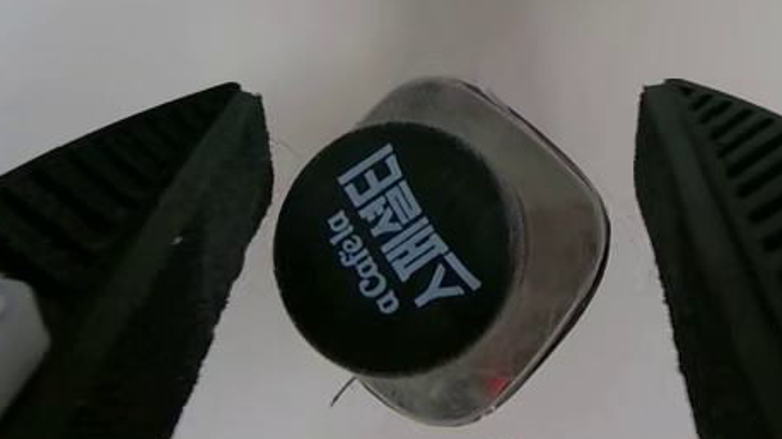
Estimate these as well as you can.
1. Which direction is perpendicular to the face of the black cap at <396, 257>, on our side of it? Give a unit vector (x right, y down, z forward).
(-0.22, 0.00, -0.98)
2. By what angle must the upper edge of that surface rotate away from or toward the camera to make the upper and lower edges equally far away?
turn it 3 degrees away from the camera
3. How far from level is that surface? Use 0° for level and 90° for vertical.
0 degrees
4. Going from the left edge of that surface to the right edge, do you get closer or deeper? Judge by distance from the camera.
closer
